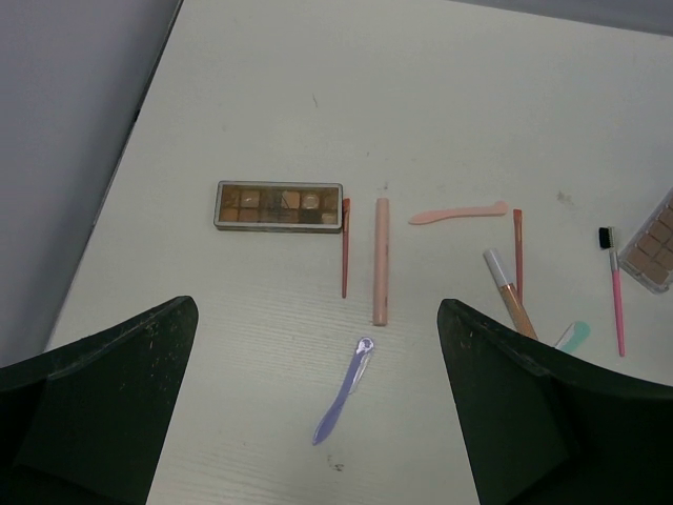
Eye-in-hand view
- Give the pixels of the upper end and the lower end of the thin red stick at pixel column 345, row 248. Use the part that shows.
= column 346, row 198 and column 344, row 298
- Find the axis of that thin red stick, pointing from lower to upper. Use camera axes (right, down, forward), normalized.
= [0.03, -0.95, 0.31]
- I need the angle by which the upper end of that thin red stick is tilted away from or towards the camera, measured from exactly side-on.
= 19 degrees away
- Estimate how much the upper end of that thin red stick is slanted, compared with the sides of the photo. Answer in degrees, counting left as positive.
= -1
